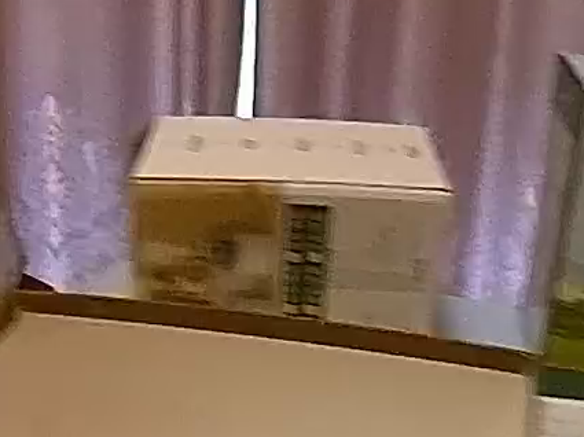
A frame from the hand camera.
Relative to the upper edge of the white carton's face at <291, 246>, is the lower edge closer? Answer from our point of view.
no

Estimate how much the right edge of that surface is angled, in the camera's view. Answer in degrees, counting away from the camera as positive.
0

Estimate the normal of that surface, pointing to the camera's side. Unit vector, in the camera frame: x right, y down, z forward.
x=0.00, y=0.35, z=-0.94

